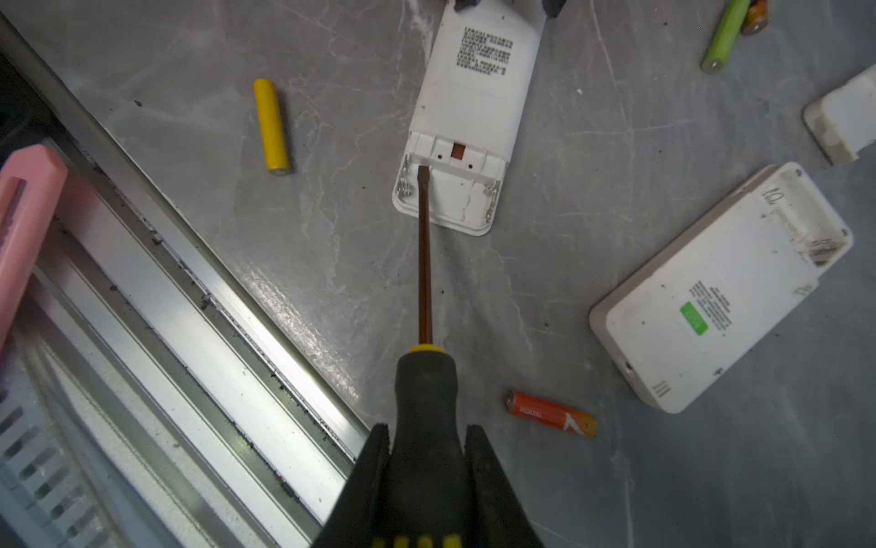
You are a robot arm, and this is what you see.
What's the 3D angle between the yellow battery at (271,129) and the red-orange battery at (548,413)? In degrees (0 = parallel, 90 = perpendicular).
63°.

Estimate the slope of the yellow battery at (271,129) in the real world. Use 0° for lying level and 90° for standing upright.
2°.

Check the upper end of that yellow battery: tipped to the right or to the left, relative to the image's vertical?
To the left.

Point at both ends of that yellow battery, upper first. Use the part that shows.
(263,79) and (279,175)

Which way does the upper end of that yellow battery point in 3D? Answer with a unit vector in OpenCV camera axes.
[-0.20, -0.98, 0.03]

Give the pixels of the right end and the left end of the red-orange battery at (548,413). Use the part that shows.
(596,428) and (505,401)

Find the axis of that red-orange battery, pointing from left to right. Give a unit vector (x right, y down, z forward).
[0.96, 0.27, 0.05]

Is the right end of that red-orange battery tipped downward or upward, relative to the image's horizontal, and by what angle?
17° downward.

